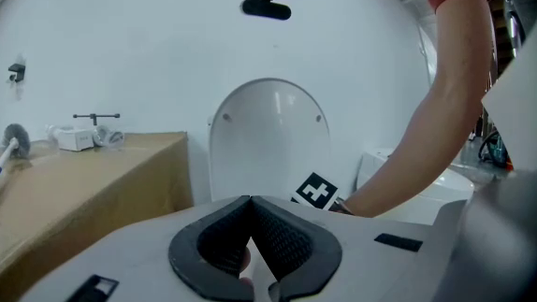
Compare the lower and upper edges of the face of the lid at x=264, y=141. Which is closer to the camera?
Upper.
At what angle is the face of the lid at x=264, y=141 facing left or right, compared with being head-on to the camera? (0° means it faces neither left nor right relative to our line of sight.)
Right by 21 deg.
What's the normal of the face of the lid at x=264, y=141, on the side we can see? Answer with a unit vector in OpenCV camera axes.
x=0.38, y=0.20, z=-0.90
